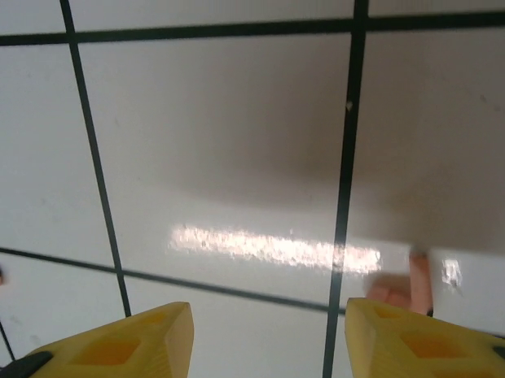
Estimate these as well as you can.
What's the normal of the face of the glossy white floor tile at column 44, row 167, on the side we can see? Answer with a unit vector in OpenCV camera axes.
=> (-0.30, 0.34, -0.89)
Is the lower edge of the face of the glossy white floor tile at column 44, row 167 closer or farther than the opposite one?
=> farther
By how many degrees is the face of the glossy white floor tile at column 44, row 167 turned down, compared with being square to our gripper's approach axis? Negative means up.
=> -5
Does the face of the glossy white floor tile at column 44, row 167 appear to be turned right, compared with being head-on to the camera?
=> no
